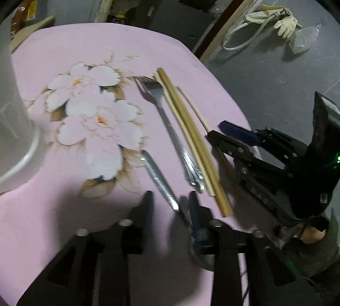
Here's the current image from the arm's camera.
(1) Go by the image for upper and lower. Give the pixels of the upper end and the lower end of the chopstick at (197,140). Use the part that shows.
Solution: (159,67) and (228,216)
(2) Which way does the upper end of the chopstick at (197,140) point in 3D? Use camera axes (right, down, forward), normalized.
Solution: x=-0.35, y=-0.89, z=0.30
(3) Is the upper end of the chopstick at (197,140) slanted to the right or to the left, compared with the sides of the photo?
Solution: left
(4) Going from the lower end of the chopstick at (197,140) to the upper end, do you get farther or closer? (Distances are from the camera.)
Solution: farther
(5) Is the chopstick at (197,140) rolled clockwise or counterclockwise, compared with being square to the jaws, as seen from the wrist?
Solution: CCW
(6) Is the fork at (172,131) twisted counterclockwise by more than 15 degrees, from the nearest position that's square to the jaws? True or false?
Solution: true
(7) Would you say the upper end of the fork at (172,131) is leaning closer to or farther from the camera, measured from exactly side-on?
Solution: farther
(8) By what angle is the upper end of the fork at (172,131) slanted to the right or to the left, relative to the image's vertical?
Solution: left by 27 degrees
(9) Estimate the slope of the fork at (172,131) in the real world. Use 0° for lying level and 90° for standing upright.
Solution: 3 degrees
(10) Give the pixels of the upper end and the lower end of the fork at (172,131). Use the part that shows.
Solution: (141,72) and (201,192)
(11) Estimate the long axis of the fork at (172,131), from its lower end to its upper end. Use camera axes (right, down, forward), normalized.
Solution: x=-0.42, y=-0.89, z=0.20
